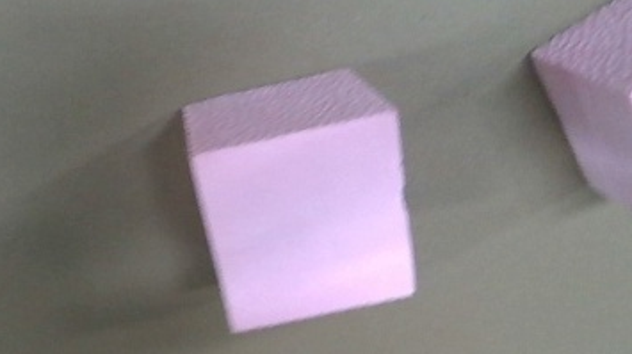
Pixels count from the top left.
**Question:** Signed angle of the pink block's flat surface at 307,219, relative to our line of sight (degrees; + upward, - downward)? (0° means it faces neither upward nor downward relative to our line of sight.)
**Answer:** -22

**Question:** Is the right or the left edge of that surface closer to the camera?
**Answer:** The left edge

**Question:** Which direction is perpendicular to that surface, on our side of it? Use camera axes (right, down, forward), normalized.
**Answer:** x=0.21, y=0.31, z=-0.93

